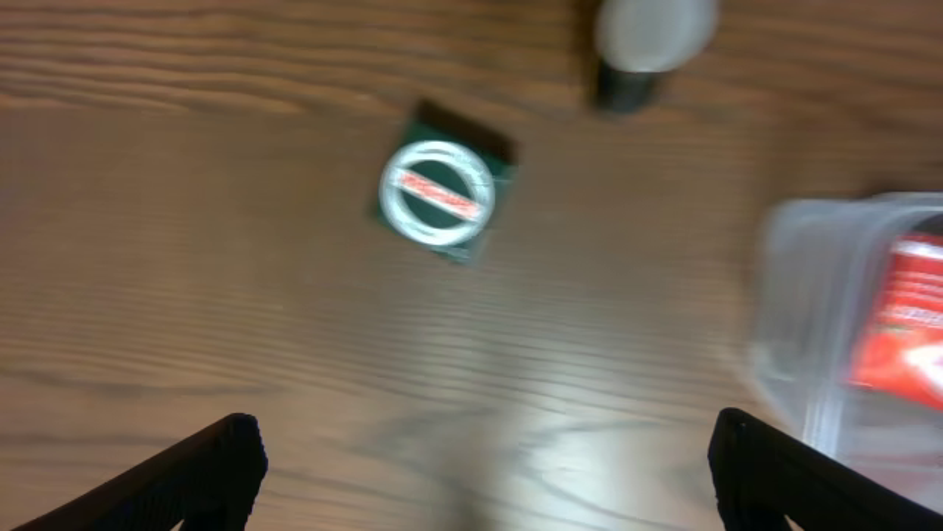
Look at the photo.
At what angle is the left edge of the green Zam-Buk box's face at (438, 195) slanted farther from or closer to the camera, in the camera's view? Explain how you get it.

Normal (right, down, forward): (-0.11, 0.24, -0.96)
Result: 10° farther from the camera

